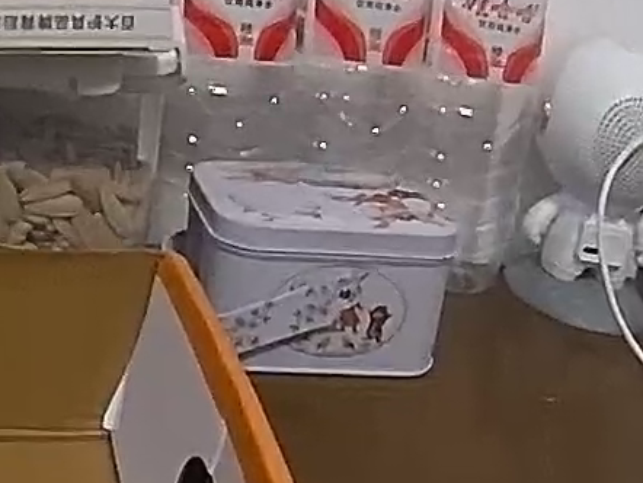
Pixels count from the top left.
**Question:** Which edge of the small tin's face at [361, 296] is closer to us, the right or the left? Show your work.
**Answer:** Normal (right, down, forward): [0.31, 0.34, -0.89]
Result: left

